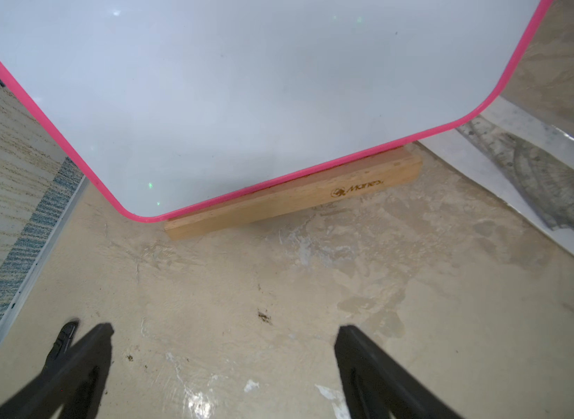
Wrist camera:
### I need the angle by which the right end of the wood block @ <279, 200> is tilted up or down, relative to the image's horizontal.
15° up

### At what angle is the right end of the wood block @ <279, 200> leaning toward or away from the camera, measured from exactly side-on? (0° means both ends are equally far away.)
4° away

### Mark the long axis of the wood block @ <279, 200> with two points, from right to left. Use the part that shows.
<422, 161> and <165, 232>

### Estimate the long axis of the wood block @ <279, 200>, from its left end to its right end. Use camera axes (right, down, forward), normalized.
x=0.96, y=-0.25, z=0.08

